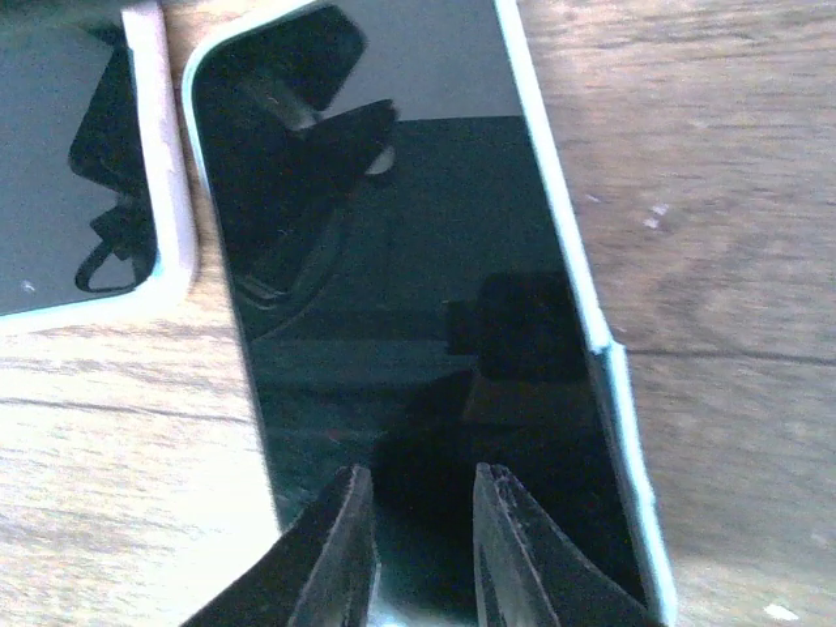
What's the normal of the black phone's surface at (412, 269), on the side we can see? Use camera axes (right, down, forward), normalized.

[-0.24, 0.05, -0.97]

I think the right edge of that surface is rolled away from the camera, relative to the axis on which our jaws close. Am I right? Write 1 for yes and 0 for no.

0

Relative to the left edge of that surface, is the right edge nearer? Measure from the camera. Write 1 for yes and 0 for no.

1

